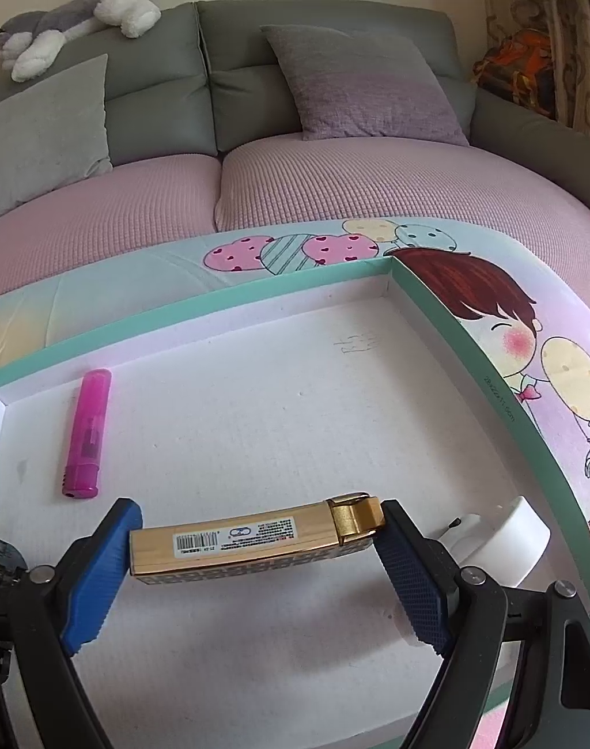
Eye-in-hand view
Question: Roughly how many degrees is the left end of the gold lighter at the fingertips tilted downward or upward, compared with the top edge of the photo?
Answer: 11° down

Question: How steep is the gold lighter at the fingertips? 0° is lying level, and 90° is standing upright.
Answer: 6°

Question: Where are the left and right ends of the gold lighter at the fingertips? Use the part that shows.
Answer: <129, 561> and <383, 514>

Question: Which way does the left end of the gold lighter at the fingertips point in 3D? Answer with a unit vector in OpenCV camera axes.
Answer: (-0.96, 0.15, -0.22)

